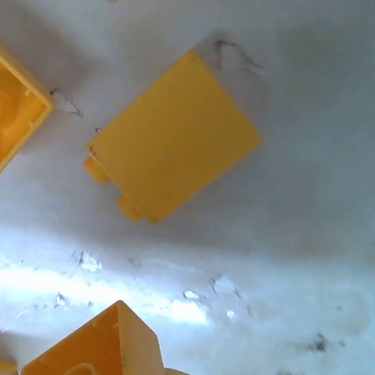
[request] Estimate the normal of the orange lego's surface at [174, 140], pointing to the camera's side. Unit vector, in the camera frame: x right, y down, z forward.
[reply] (0.11, 0.18, -0.98)
